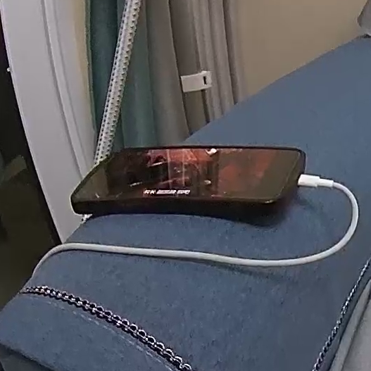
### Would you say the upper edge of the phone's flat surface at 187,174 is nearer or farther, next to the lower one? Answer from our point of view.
Farther.

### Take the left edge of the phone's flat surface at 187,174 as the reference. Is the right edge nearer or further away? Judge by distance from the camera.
Nearer.

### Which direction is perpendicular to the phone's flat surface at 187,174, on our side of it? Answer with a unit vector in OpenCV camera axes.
x=-0.16, y=-0.86, z=-0.49

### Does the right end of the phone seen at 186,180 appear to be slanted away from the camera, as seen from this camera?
No.

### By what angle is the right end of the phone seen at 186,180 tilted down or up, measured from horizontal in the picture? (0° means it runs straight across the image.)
Up by 1 deg.

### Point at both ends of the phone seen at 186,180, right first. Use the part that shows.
303,182 and 71,186

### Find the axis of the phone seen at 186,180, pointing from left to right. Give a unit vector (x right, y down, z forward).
x=0.93, y=0.03, z=-0.36

